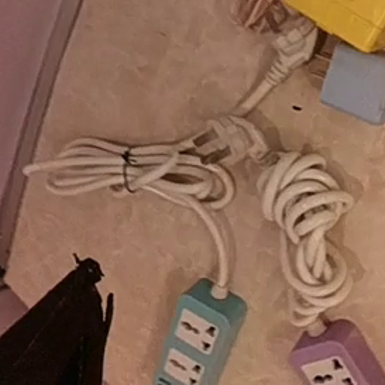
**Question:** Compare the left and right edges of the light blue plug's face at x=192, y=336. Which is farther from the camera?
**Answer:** left

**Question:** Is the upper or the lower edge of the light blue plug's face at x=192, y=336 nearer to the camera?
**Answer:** upper

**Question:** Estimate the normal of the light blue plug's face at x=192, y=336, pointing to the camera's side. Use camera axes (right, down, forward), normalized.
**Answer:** x=-0.51, y=0.29, z=-0.81

